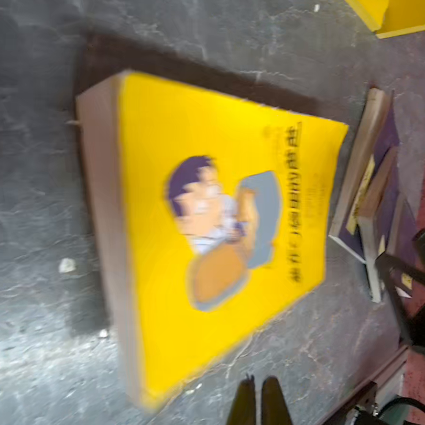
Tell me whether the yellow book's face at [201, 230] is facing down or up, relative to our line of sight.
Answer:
down
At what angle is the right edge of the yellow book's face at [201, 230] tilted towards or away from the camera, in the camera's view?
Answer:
away by 43 degrees
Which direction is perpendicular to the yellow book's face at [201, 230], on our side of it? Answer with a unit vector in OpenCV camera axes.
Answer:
[0.70, 0.11, -0.71]
